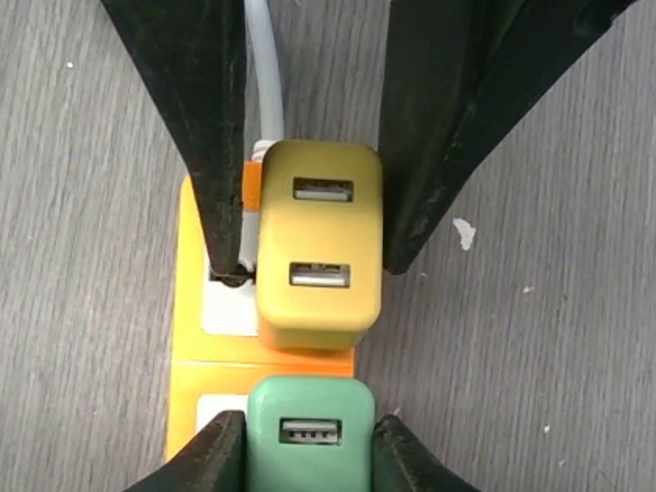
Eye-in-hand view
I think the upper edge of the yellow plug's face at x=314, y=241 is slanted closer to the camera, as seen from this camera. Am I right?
no
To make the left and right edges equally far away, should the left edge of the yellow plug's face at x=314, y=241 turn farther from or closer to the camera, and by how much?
turn it farther from the camera by 3°
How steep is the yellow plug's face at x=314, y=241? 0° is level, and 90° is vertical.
1°
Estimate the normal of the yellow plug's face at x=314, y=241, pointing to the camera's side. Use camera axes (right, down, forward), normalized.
(0.07, -0.23, -0.97)
